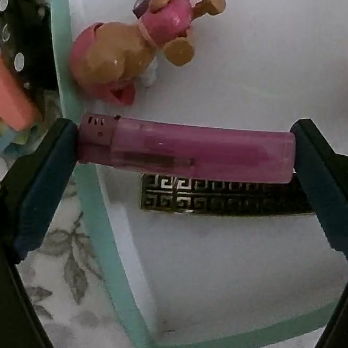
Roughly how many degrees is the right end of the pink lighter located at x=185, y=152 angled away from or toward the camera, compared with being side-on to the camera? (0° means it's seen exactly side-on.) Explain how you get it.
Ends: right x=294, y=160; left x=77, y=136
Axis, left to right (right, down, forward): (0.99, 0.12, -0.08)
Result: Toward by 3 deg.

